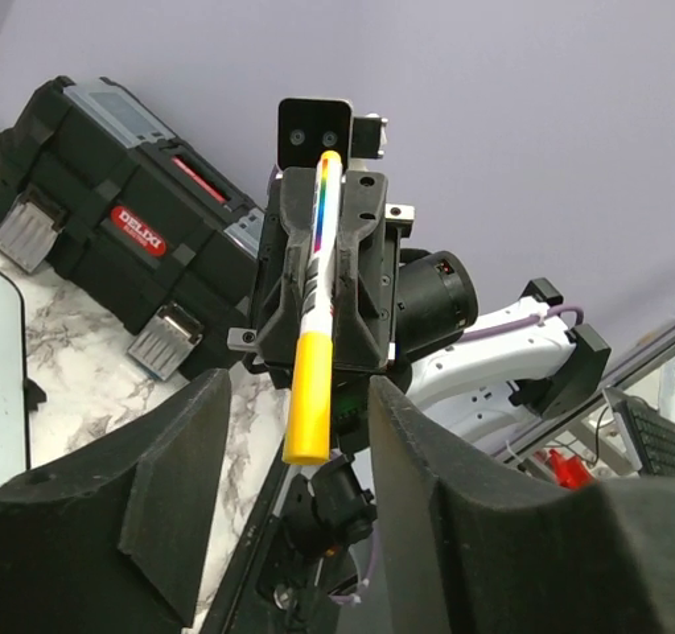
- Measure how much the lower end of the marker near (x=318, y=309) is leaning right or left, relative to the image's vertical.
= Left by 5°.
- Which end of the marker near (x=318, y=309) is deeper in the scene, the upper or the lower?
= Upper.
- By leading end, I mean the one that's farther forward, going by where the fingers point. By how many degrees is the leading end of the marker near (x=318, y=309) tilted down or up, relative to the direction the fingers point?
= Up by 1°.
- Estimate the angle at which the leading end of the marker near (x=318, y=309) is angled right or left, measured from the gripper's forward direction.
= Right by 4°.
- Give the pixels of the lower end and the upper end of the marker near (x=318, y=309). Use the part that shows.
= (x=304, y=465) and (x=331, y=151)
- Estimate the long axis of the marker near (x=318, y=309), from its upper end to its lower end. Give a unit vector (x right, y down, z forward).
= x=-0.04, y=0.77, z=-0.64
